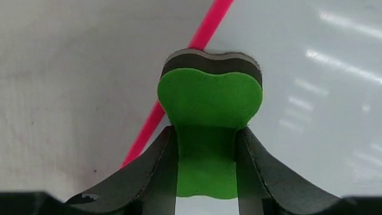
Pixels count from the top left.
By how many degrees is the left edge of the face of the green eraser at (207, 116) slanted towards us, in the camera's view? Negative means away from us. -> 0
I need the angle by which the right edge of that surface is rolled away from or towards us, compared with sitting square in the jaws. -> away by 1 degree
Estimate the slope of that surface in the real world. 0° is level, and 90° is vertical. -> 31 degrees
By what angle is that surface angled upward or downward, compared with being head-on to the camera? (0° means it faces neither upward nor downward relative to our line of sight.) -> down by 34 degrees
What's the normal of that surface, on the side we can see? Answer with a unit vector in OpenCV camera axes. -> x=-0.04, y=0.53, z=-0.85
